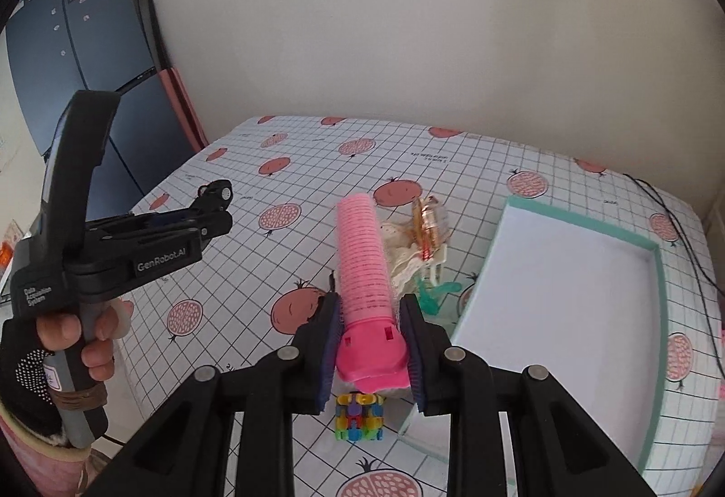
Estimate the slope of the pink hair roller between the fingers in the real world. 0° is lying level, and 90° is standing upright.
3 degrees.
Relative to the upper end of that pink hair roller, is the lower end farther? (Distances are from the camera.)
No.
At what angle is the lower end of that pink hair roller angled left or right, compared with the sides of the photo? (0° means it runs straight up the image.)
6 degrees right.
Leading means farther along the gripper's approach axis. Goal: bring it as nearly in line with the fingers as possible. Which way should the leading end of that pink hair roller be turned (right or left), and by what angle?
Turn it 5 degrees right.
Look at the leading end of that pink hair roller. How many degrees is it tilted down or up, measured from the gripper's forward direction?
25 degrees up.
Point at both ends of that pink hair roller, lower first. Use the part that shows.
(376, 392) and (355, 194)
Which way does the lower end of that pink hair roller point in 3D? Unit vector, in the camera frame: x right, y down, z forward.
x=0.07, y=0.69, z=-0.72
